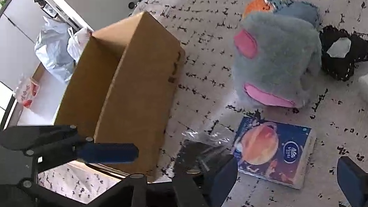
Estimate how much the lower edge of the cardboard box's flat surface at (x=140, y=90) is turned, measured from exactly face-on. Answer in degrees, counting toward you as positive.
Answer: 6
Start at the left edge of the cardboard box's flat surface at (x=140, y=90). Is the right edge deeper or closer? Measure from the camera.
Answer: deeper
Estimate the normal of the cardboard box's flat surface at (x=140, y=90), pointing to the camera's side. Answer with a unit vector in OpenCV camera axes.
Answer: [0.74, -0.06, -0.67]
